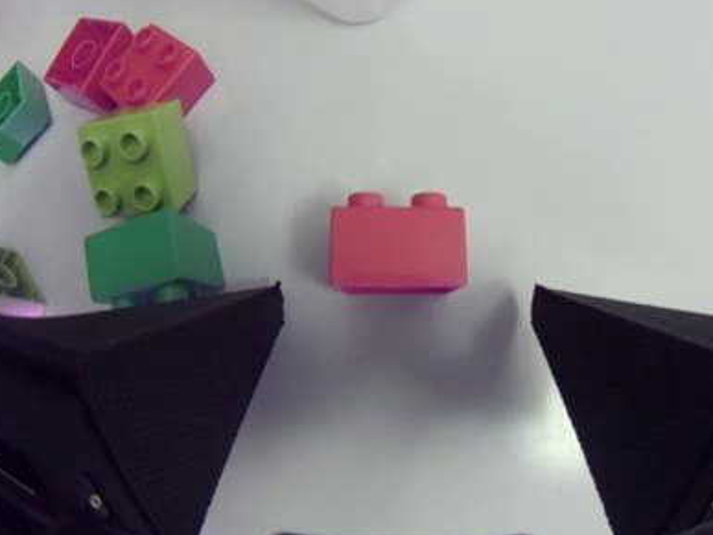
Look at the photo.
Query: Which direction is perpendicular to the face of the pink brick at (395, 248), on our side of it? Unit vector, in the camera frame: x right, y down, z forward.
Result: (-0.08, -0.08, -0.99)
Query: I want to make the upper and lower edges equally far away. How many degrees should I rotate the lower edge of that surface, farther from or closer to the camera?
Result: Turn it farther from the camera by 7 deg.
